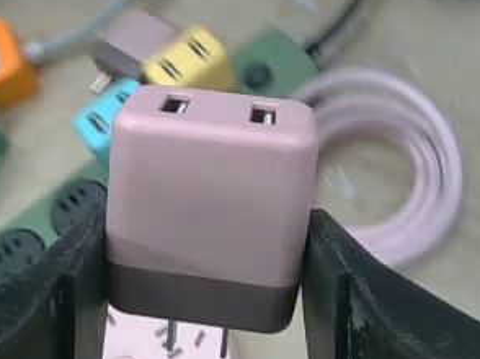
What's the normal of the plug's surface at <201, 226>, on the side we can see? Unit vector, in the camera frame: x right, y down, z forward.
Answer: (-0.05, 0.37, -0.93)
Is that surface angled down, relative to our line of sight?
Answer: yes
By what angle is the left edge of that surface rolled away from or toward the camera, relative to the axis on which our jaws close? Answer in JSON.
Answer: {"direction": "away", "degrees": 5}
